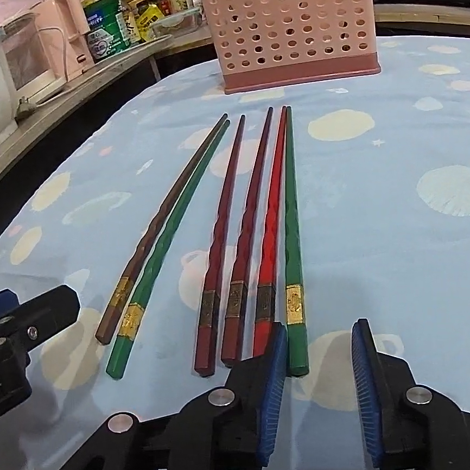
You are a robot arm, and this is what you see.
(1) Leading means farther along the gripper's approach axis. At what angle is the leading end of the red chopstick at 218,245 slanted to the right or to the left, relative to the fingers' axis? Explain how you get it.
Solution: Ends: upper 243,115; lower 204,376
Axis, lower to upper (right, down, forward): [0.07, -0.68, 0.73]
Fingers: [0.24, -0.21, 0.95]
Result: left by 7 degrees
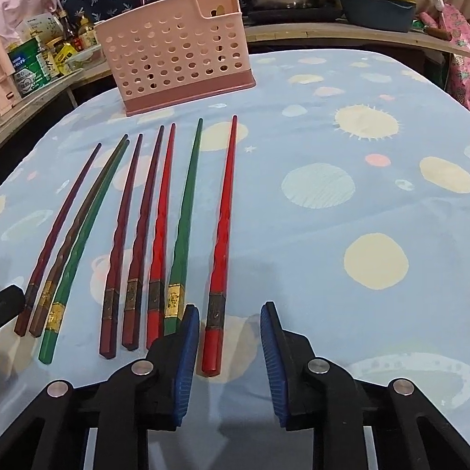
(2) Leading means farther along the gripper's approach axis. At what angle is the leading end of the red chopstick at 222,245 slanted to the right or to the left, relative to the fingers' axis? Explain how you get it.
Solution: Ends: upper 234,115; lower 210,376
Axis, lower to upper (right, down, forward): [0.04, -0.75, 0.66]
Fingers: [-0.02, -0.23, 0.97]
Result: right by 4 degrees
